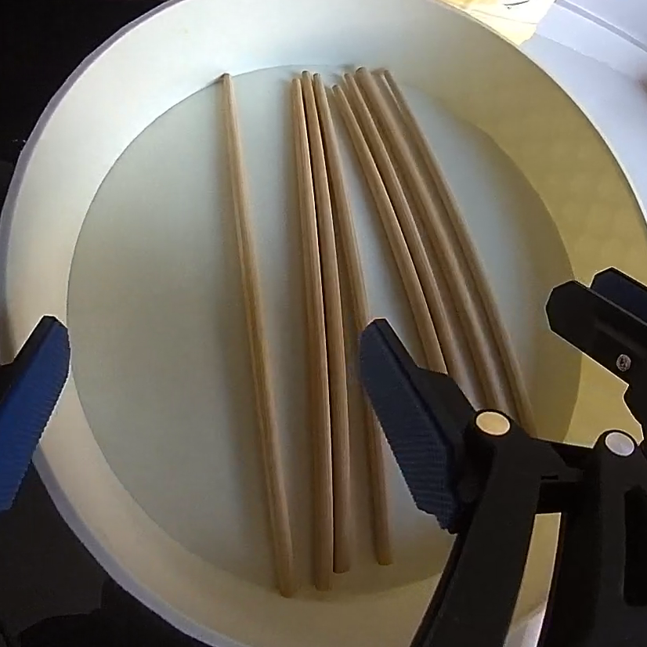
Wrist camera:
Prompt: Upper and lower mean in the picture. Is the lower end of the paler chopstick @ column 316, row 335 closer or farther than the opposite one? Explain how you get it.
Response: Ends: lower column 320, row 590; upper column 293, row 77
Axis, upper to lower (right, down, forward): [0.07, 0.97, -0.21]
Result: closer

